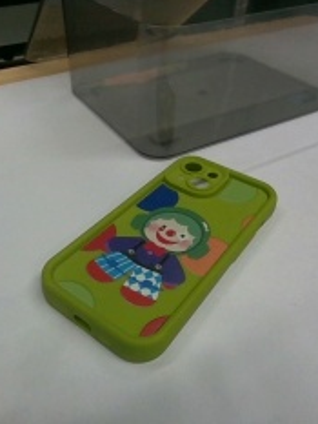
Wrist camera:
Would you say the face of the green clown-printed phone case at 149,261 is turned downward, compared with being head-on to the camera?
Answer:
No
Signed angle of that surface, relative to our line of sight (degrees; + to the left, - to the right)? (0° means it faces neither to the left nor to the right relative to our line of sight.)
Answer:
-3
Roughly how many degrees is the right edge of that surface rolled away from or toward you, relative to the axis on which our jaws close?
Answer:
0 deg
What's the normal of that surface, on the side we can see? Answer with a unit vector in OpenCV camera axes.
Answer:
[0.05, -0.76, -0.65]
